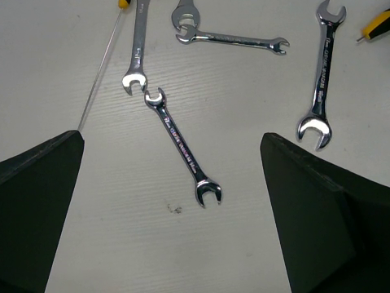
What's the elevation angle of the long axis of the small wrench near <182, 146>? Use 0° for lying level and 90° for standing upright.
0 degrees.
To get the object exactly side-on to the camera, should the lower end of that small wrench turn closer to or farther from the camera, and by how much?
Turn it 7 degrees farther from the camera.
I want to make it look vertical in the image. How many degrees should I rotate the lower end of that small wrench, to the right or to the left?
Turn it 29 degrees left.
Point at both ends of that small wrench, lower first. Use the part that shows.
<215, 206> and <149, 89>
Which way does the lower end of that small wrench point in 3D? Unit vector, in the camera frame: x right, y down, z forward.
x=0.50, y=0.86, z=-0.10
